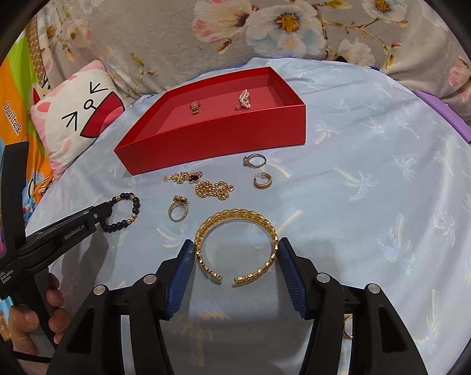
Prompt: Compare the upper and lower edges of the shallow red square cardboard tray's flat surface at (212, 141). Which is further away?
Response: Lower.

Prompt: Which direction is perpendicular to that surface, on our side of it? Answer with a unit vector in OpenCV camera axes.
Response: [-0.01, 0.74, -0.67]

